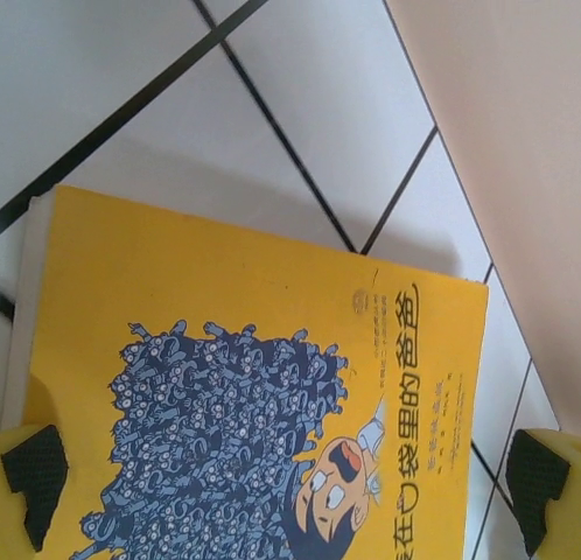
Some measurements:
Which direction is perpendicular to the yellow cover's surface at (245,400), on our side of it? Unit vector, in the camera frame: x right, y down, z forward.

x=0.68, y=0.02, z=-0.73

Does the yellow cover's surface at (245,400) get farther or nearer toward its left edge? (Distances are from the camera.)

Nearer

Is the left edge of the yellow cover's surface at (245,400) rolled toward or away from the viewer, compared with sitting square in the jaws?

Toward

